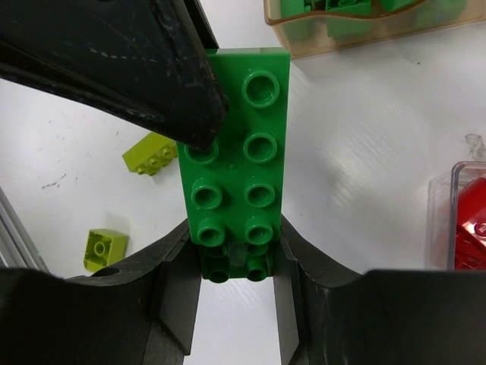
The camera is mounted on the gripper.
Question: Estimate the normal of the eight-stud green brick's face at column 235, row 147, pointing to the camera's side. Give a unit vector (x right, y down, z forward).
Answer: (0.03, 0.56, -0.83)

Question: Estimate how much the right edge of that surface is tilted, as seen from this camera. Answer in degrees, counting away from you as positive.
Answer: 0

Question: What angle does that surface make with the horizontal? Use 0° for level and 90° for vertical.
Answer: 43°

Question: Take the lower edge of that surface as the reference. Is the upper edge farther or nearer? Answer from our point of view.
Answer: Nearer

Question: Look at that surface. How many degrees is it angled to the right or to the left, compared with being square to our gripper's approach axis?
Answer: 3° right

